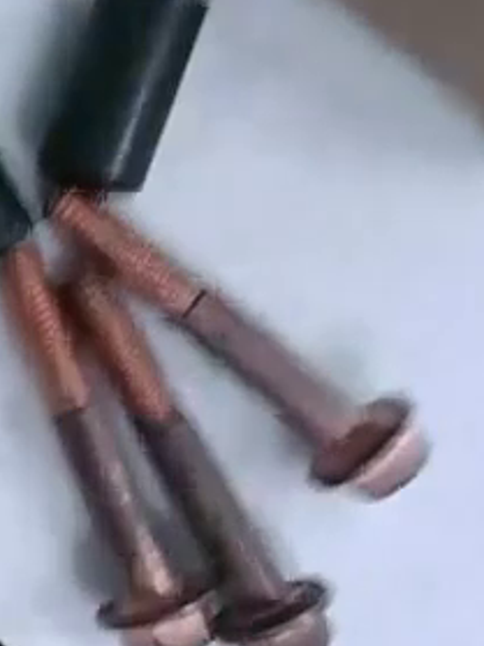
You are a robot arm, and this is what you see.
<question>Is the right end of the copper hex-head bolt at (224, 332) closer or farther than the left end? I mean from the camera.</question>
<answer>farther</answer>
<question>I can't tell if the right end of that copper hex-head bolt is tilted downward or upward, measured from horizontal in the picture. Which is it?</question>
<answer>down</answer>
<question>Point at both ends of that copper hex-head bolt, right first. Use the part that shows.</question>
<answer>(406, 482) and (56, 195)</answer>
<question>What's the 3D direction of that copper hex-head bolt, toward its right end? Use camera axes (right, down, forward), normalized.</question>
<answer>x=0.73, y=0.65, z=0.21</answer>
